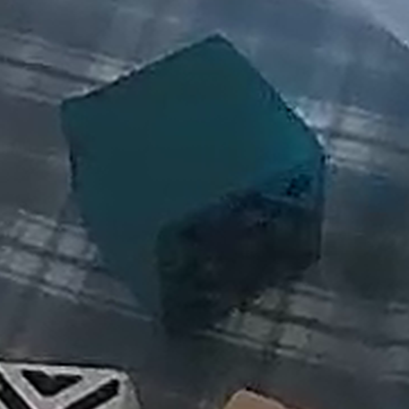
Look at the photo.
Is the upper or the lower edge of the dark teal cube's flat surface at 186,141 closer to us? Lower
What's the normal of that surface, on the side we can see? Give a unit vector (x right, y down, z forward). x=-0.06, y=-0.58, z=-0.81
